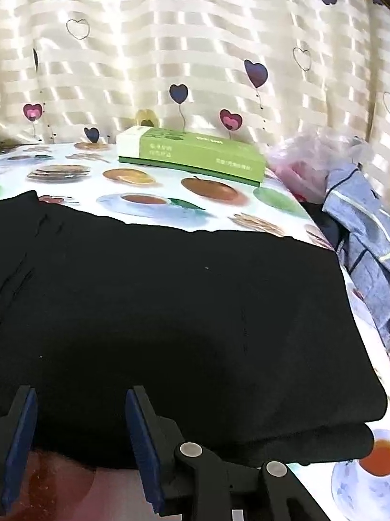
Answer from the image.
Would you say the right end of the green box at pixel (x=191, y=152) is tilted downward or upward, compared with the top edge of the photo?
Down.

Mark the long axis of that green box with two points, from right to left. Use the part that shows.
(x=265, y=170) and (x=116, y=142)

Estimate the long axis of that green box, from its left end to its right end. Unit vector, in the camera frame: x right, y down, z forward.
[0.98, 0.21, 0.05]

